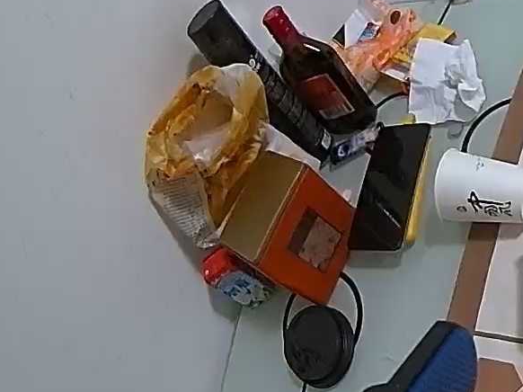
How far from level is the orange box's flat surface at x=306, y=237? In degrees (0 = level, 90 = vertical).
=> 89°
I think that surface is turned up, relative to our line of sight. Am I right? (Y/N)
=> N
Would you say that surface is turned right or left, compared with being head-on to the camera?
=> right
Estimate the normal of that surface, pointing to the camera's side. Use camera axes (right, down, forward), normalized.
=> [0.56, 0.24, -0.79]
